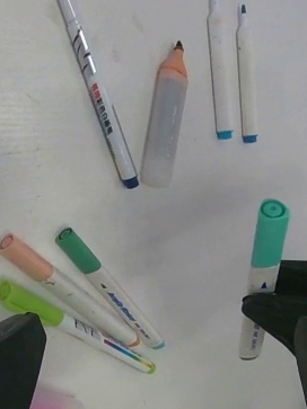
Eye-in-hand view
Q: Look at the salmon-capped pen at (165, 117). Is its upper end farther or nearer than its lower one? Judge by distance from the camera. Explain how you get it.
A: Ends: upper (178, 40); lower (154, 186)
Axis, lower to upper (right, down, forward): [0.17, -0.98, 0.10]
Result: farther
